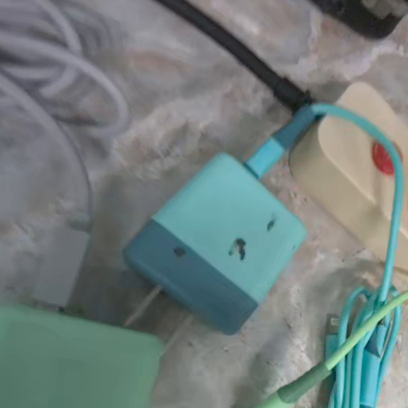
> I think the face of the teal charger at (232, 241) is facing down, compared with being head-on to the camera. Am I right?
No
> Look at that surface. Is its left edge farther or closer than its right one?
Closer
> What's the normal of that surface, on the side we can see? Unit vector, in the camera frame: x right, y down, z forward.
(0.20, -0.30, -0.93)
